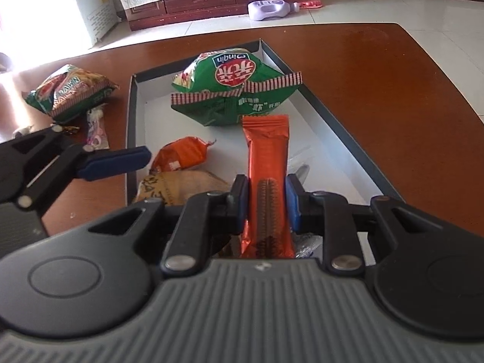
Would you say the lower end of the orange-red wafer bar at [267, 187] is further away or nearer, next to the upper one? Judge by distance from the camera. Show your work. Ends: lower [265, 258]; upper [268, 115]
Axis, upper to lower (right, down, forward): (-0.08, 0.81, -0.58)
Result: nearer
